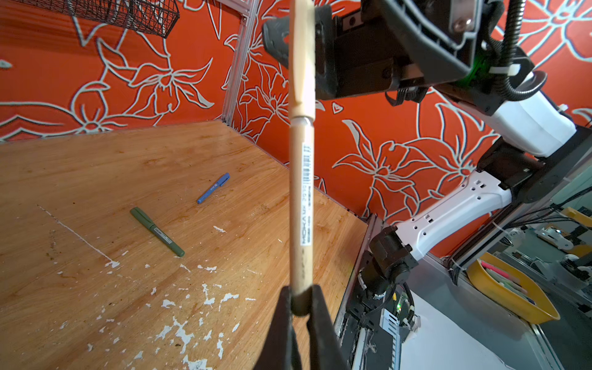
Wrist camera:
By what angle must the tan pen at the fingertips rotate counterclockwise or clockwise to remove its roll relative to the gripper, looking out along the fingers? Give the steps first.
Ends: upper (x=302, y=0); lower (x=301, y=315)
Axis, lower to upper (right, down, forward): [0.00, -1.00, 0.01]
Fingers: [0.01, -0.48, 0.88]
Result: turn it counterclockwise by 1°

